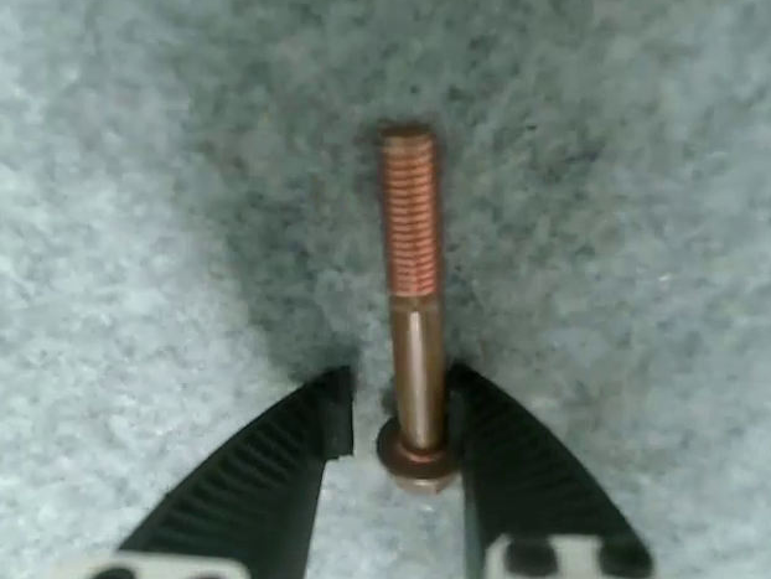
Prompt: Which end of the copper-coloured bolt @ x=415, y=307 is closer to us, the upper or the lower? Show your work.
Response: Ends: upper x=410, y=125; lower x=419, y=492
Axis, lower to upper (right, down, forward): x=-0.05, y=-0.86, z=-0.51
Result: upper

